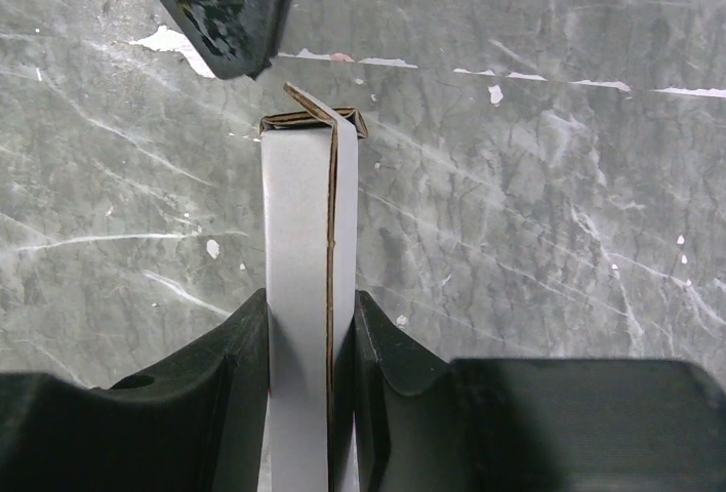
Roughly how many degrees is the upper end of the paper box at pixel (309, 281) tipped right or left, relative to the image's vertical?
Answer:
Right by 1 deg
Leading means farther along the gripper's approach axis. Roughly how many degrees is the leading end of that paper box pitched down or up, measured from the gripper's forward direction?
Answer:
Up by 47 deg
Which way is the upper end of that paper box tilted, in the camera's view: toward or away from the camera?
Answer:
Toward the camera
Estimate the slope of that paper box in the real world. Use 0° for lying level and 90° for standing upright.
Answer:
6 deg
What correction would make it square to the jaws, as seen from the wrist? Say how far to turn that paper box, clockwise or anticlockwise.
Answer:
Turn it anticlockwise by 2 deg
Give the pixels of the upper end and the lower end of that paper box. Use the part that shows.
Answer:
(312, 85) and (306, 491)
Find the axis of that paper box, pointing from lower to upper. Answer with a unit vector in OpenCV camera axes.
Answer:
[0.03, -0.99, -0.12]
